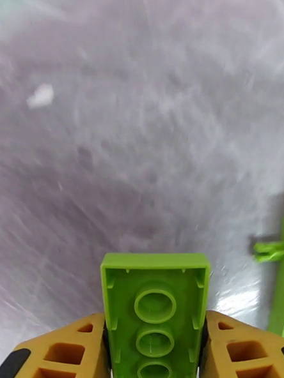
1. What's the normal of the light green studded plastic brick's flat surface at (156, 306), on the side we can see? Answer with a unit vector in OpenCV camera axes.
(-0.05, -0.01, -1.00)
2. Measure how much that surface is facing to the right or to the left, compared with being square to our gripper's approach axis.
0 degrees
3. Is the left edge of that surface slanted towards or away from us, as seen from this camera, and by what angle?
0 degrees
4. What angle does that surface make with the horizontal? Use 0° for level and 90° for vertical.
3 degrees
